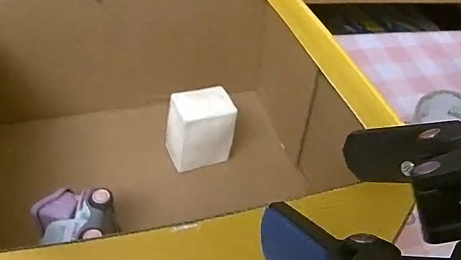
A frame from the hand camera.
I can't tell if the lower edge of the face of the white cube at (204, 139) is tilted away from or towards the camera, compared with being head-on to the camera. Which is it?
away
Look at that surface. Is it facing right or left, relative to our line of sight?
right
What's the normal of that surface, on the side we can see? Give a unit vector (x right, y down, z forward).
x=0.39, y=0.66, z=-0.64
